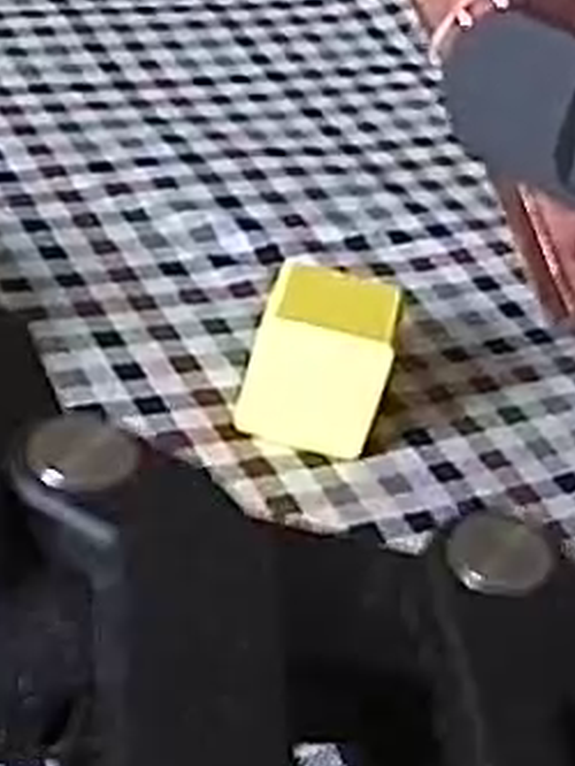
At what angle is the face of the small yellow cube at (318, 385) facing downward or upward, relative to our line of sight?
down by 30°
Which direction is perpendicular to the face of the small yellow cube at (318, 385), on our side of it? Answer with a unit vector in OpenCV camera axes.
(-0.17, 0.50, -0.85)
